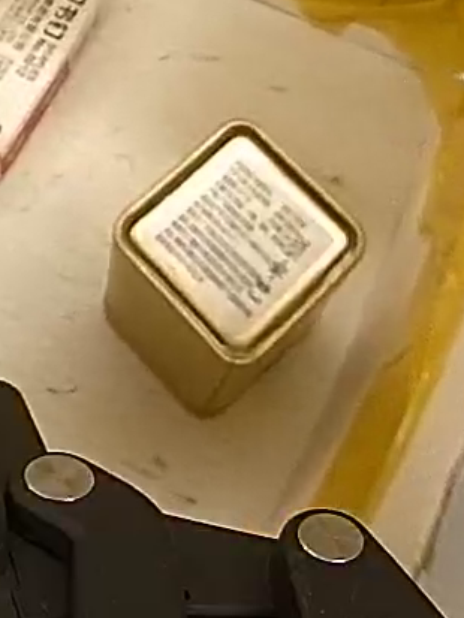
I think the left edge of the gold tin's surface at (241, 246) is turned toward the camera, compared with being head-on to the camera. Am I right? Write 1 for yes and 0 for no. 1
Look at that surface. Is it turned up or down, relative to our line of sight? Up.
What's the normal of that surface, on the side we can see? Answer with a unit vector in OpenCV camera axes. [0.16, -0.31, -0.94]
